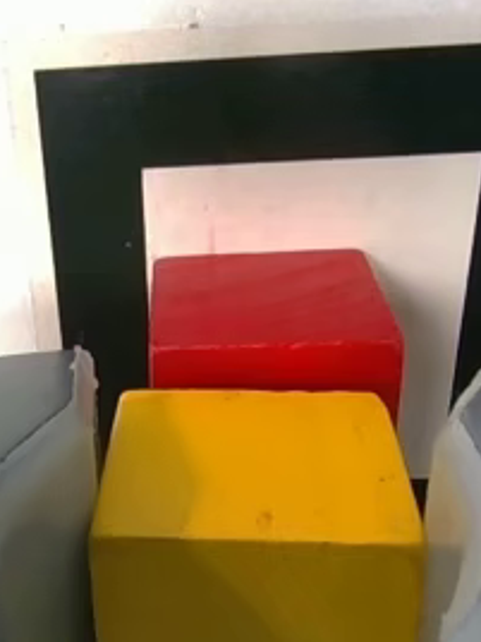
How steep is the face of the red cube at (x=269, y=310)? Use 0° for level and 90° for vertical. 88°
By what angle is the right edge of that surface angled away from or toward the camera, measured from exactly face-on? 0°
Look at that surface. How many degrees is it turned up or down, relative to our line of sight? 67° up
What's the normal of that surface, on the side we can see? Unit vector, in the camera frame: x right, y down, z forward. [-0.01, -0.92, -0.39]
